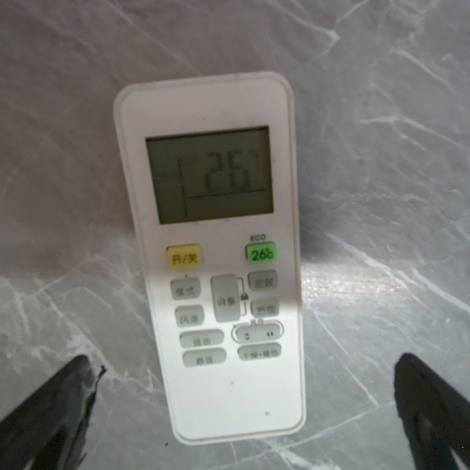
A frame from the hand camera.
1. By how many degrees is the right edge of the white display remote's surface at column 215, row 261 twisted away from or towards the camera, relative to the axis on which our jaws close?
2° away
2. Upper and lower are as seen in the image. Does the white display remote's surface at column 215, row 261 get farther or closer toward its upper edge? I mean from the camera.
closer
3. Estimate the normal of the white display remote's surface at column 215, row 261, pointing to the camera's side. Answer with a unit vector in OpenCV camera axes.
[0.02, 0.38, -0.93]
